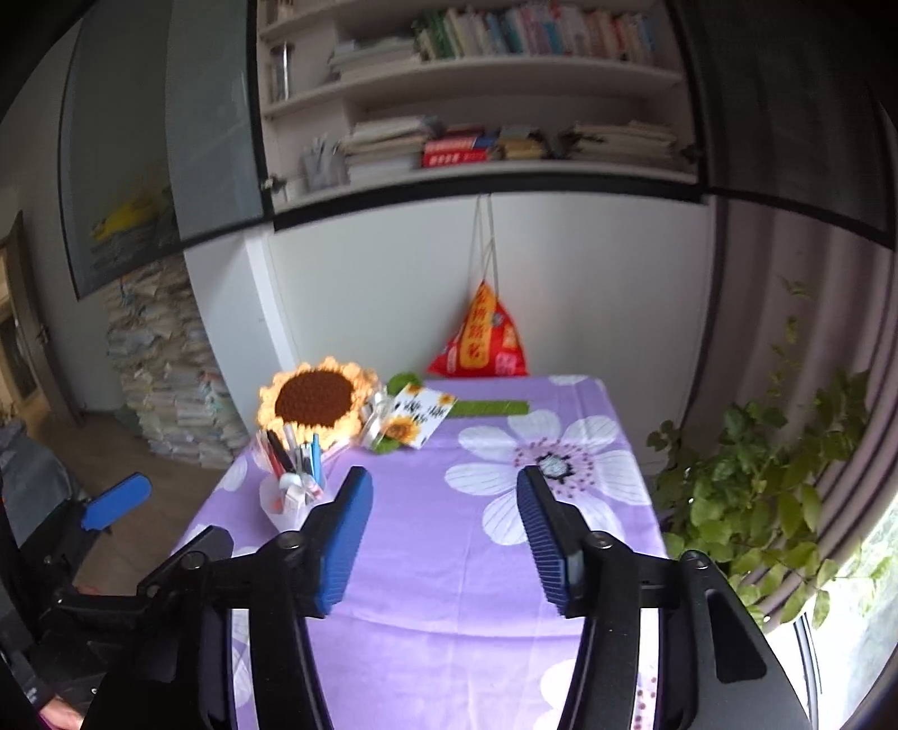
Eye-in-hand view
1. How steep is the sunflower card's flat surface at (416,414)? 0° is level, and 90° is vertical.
8°
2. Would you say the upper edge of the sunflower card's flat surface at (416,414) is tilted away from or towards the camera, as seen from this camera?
Away
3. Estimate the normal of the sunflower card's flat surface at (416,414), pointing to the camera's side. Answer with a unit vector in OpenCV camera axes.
[-0.06, -0.82, -0.58]
